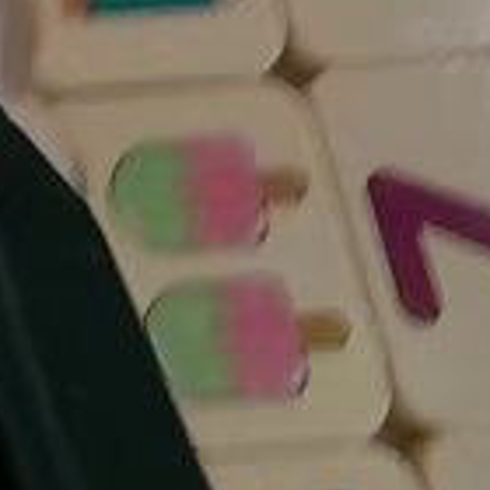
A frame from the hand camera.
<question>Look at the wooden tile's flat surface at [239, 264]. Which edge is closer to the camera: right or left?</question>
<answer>The left edge</answer>
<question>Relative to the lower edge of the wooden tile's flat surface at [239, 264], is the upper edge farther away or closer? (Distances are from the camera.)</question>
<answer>Farther away</answer>
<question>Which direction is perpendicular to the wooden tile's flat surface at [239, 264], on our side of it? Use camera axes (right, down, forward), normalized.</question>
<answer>[0.38, -0.15, -0.91]</answer>
